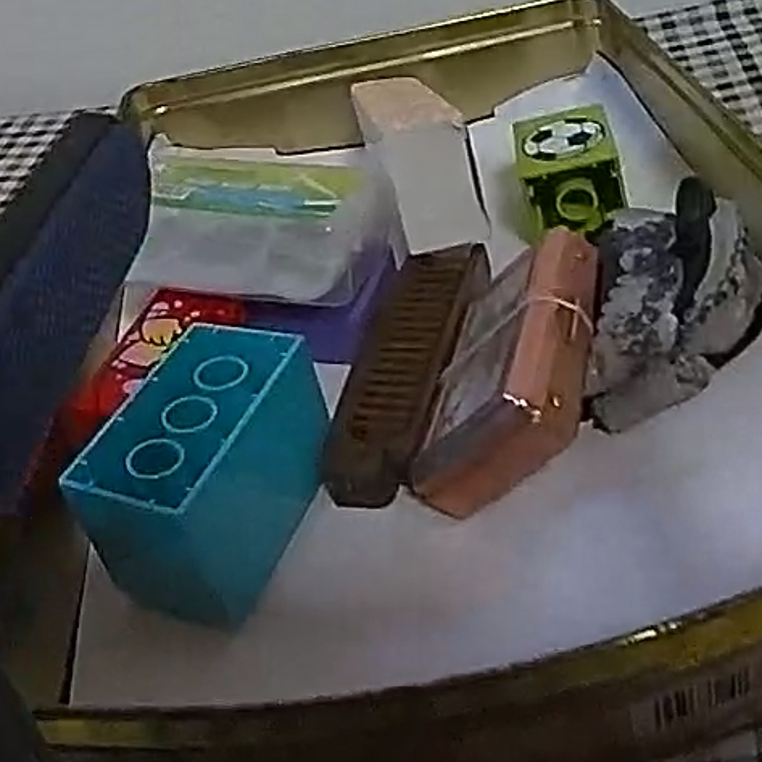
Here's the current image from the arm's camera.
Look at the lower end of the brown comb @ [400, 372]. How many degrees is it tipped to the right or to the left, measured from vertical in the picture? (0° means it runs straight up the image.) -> to the left by 22 degrees
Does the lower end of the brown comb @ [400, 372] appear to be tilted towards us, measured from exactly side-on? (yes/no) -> yes
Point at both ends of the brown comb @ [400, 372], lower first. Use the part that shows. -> [346, 507] and [453, 235]
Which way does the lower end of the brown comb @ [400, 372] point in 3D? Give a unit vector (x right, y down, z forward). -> (-0.28, 0.70, -0.65)
